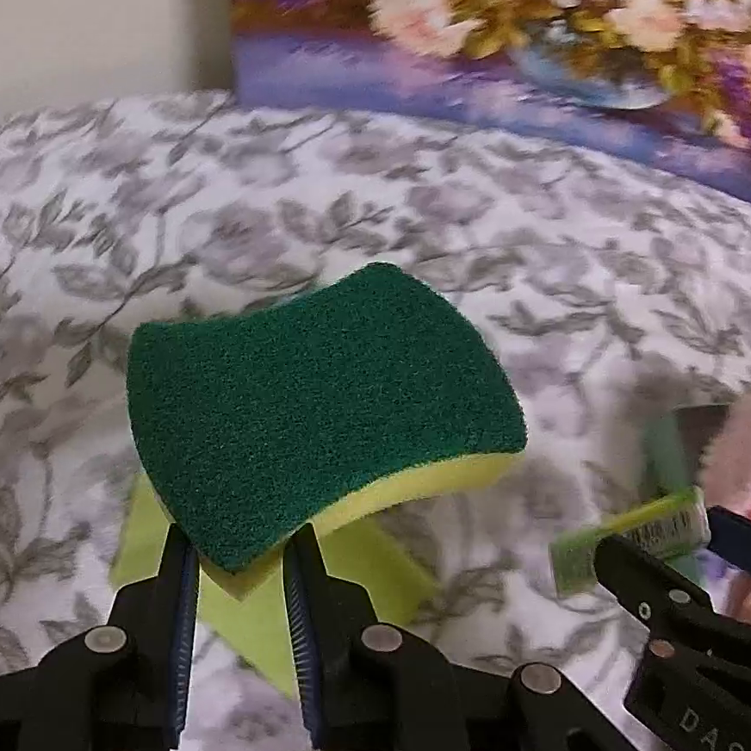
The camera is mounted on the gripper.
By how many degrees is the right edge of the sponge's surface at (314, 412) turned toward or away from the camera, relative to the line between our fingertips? Toward by 4 deg.
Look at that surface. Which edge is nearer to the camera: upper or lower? Lower.
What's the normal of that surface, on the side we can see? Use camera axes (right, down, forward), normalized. (0.16, -0.58, -0.80)
